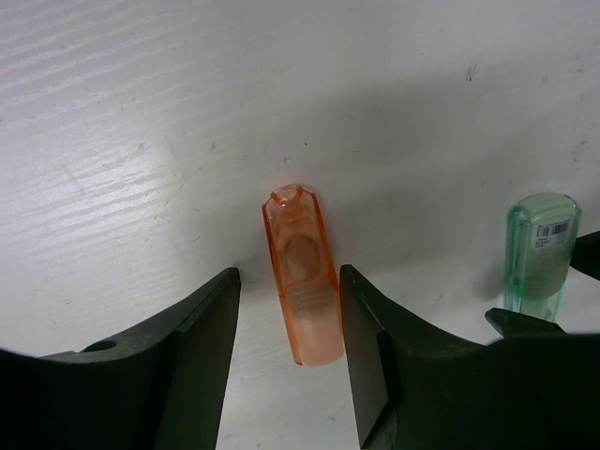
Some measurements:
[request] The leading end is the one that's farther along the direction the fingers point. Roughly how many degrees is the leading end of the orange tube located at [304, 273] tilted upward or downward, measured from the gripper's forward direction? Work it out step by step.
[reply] Ends: upper [286, 186]; lower [323, 364]
Axis, lower to upper (right, down, forward): x=-0.18, y=-0.92, z=-0.35
Fingers: x=0.00, y=-0.76, z=0.65
Result: 62 degrees up.
